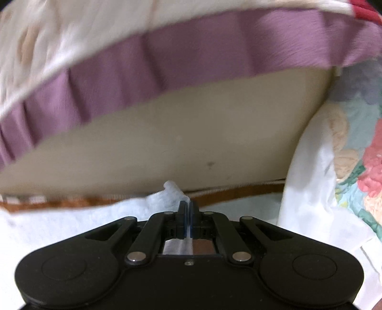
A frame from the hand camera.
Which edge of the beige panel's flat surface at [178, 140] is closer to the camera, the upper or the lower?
the upper edge
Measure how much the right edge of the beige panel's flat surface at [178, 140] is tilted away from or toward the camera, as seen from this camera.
away from the camera by 5°
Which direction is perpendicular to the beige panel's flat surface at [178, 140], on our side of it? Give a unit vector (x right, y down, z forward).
x=0.12, y=0.68, z=-0.73
